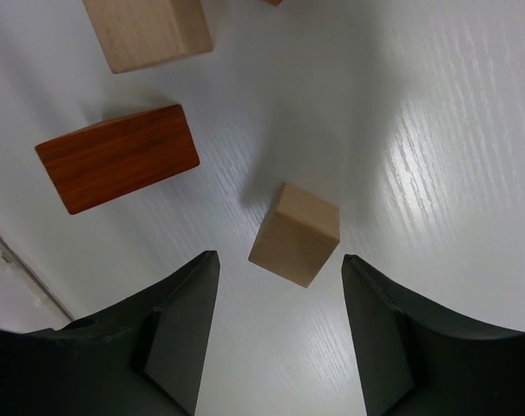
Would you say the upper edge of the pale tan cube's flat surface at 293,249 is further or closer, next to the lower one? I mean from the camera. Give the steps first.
Normal (right, down, forward): x=-0.18, y=0.38, z=-0.90
Result: Closer
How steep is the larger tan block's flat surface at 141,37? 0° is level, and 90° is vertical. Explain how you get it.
Normal (right, down, forward): x=-0.18, y=0.45, z=-0.87
Up: x=-0.19, y=0.45, z=-0.87
Result: 0 degrees
